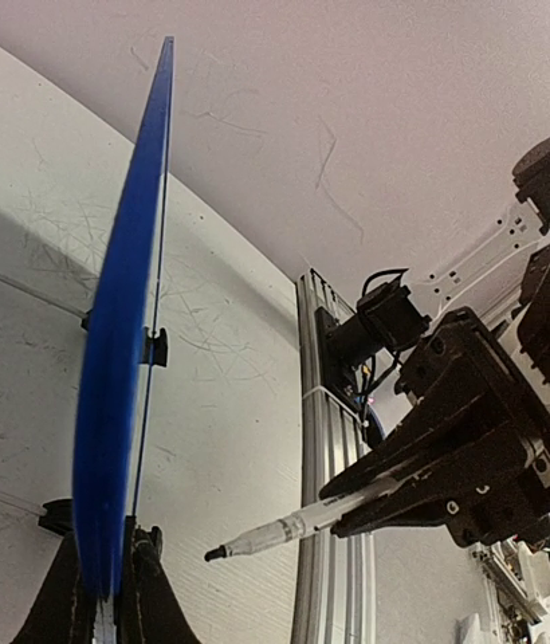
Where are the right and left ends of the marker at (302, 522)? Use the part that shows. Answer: (397, 478) and (204, 558)
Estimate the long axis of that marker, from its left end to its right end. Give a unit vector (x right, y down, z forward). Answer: (0.84, -0.17, 0.52)
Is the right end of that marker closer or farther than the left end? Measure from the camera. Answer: Farther.
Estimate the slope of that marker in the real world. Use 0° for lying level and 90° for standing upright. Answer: 30 degrees.
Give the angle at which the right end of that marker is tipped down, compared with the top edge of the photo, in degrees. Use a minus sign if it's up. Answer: -22
